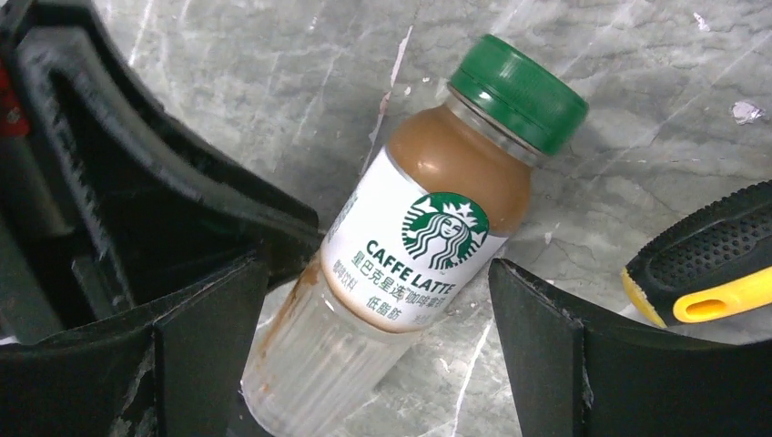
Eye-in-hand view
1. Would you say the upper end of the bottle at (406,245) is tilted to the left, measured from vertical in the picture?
no
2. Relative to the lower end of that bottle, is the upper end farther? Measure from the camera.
no
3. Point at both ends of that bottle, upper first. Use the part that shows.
(542,68) and (264,429)
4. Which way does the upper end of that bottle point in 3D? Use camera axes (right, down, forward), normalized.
[0.56, -0.77, -0.32]
